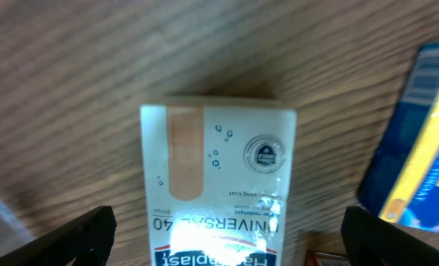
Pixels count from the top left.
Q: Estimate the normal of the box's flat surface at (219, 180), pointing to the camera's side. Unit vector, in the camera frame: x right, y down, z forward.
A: x=-0.04, y=0.25, z=-0.97
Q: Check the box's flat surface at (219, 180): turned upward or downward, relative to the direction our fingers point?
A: Up.
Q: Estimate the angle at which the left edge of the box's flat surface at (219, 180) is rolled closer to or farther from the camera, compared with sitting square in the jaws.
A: Farther by 1 deg.
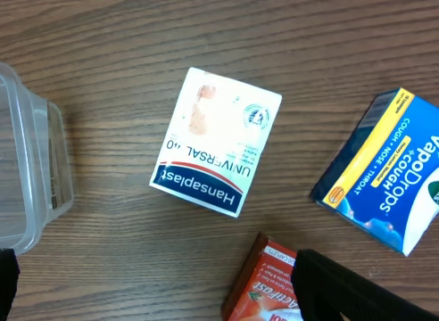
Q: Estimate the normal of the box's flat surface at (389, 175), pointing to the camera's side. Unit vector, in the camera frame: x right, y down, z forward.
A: x=0.10, y=0.01, z=-0.99
